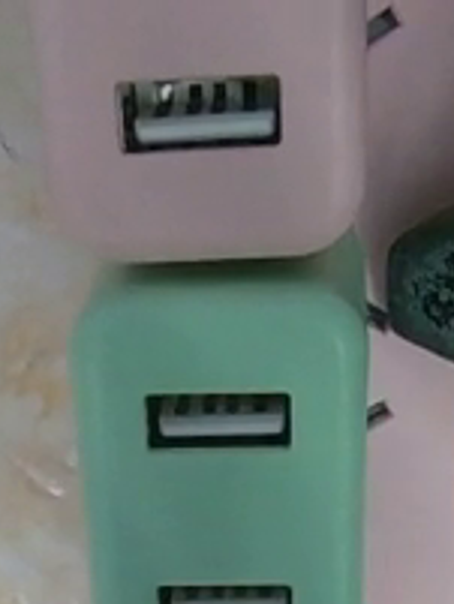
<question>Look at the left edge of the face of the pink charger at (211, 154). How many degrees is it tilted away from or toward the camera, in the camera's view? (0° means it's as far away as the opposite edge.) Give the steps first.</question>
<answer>Normal (right, down, forward): x=-0.03, y=0.21, z=-0.98
Result: 2° away from the camera</answer>
